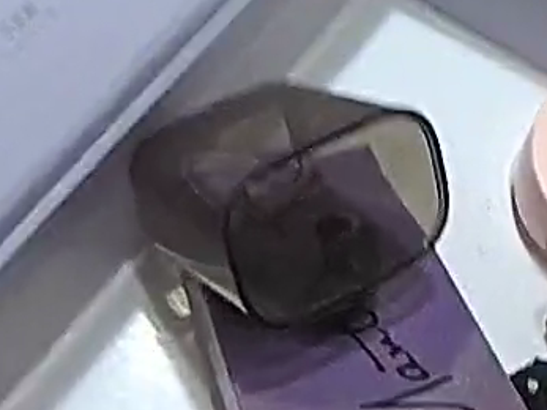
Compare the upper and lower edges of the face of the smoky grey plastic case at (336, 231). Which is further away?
Lower.
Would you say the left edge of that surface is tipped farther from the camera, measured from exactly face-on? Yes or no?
No.
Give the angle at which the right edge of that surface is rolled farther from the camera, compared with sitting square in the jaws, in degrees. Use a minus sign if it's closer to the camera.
28
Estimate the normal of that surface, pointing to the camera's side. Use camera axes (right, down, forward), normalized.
x=0.48, y=0.27, z=-0.83
